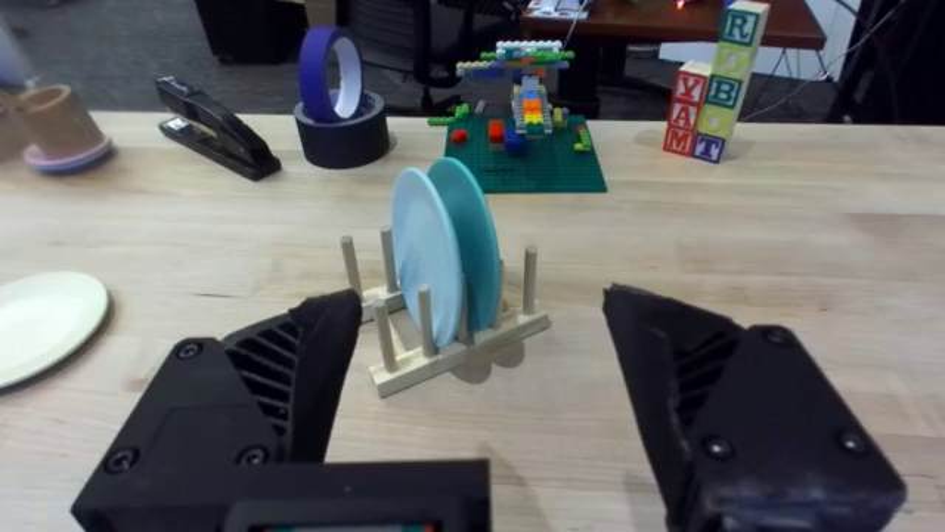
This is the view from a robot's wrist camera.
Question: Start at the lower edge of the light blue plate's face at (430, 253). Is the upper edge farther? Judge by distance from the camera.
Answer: No.

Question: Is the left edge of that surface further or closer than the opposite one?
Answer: Further.

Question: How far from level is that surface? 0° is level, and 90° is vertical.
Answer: 81 degrees.

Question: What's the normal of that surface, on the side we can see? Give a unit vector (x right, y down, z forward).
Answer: x=-0.90, y=0.17, z=-0.39

